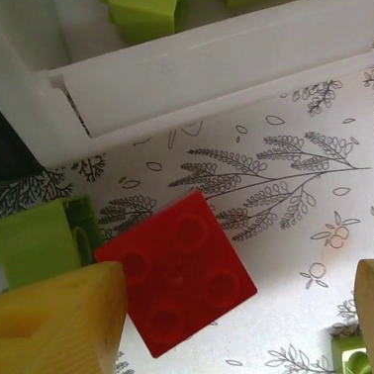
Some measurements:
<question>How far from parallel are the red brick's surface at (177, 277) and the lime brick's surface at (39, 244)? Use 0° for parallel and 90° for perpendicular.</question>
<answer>1°</answer>
